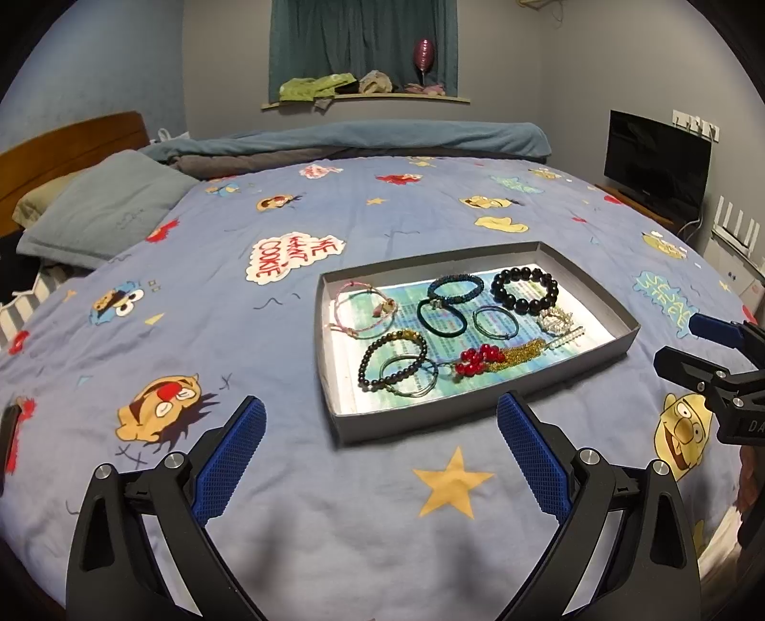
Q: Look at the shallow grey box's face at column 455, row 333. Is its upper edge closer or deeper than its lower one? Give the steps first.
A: Normal (right, down, forward): [-0.07, -0.79, -0.60]
Result: Deeper
